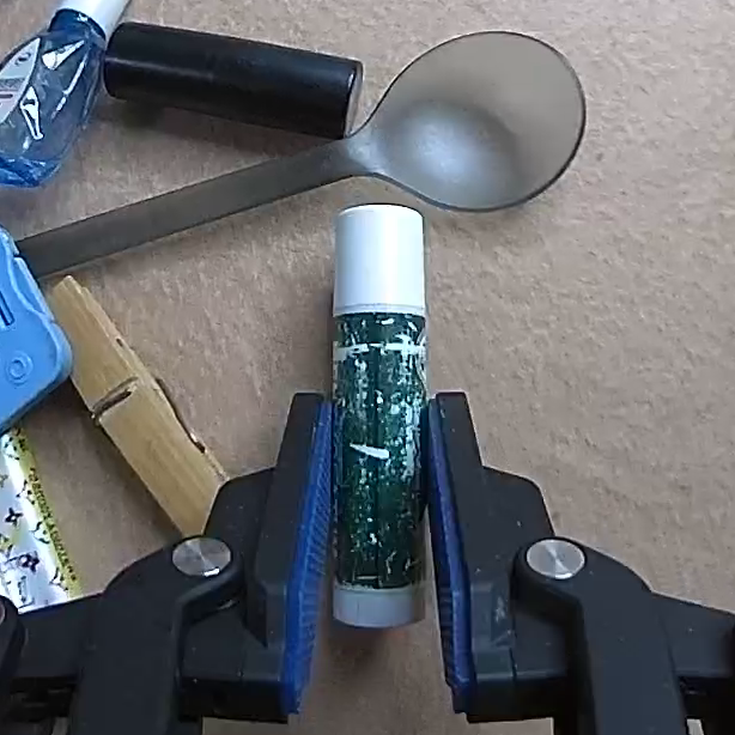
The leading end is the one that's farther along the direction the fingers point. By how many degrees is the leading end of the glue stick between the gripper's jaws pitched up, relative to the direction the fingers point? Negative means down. 59
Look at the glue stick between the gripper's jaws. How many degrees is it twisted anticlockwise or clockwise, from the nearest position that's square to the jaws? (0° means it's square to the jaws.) 1 degree clockwise
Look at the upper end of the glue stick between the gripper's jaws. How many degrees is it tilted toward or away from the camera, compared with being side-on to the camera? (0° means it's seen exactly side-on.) 2 degrees away from the camera
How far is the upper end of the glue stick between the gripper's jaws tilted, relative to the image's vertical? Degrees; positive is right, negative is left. 1
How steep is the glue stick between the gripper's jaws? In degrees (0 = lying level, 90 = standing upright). 0 degrees
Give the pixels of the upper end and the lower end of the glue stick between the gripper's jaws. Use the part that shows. <381, 205> and <376, 627>
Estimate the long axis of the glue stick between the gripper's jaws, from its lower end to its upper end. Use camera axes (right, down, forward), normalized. (0.02, -1.00, 0.10)
